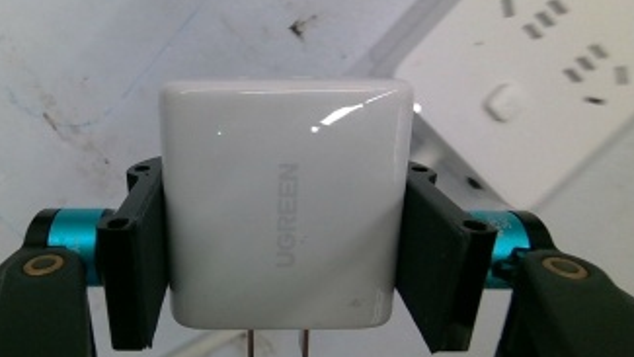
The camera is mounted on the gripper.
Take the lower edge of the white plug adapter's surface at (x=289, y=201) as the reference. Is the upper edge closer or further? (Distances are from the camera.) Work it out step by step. Normal (right, down, forward): x=0.18, y=0.27, z=-0.95
Result: closer
